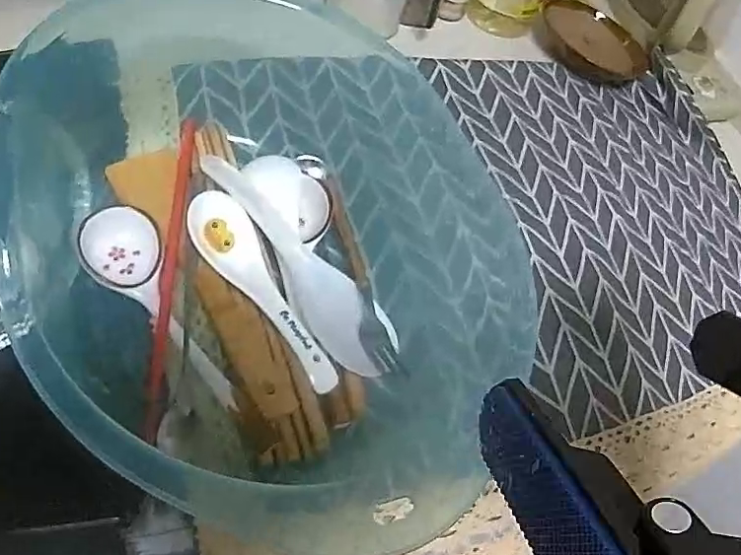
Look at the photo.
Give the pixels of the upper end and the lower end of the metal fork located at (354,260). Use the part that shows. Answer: (318,148) and (387,374)
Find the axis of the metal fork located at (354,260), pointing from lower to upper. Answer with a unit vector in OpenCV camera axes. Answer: (-0.27, -0.88, 0.40)
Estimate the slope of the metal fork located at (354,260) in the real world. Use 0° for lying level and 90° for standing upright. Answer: 2 degrees
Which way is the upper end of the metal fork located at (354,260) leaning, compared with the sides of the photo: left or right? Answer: left
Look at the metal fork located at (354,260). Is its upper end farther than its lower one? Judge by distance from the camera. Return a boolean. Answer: true
